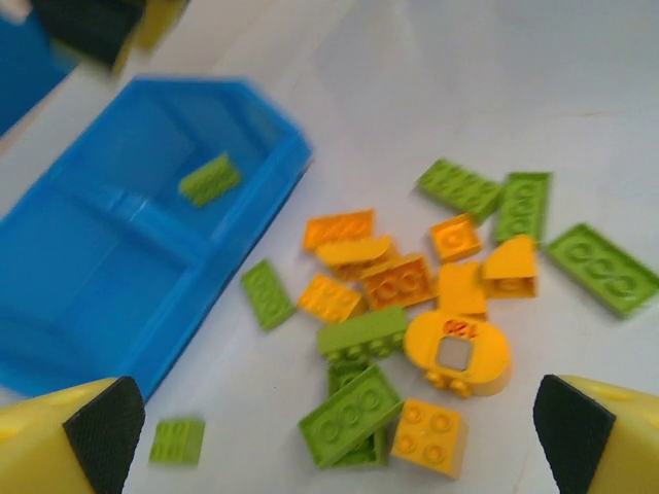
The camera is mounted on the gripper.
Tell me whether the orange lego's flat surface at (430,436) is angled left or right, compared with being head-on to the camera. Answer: Left
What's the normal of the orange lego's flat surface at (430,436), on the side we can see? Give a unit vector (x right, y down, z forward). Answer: [-0.38, -0.46, -0.80]
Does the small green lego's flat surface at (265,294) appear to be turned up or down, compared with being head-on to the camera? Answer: Up
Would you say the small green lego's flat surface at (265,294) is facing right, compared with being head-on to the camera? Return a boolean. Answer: False
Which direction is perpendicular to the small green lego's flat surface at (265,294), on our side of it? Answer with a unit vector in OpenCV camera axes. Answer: [-0.33, -0.55, -0.77]
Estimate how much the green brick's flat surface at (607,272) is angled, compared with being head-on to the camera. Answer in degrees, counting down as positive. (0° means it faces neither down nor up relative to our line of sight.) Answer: -28
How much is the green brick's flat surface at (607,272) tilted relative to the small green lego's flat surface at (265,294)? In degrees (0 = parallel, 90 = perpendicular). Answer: 6°
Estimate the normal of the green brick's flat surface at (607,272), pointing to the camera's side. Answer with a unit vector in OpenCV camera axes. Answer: [-0.43, -0.51, -0.75]
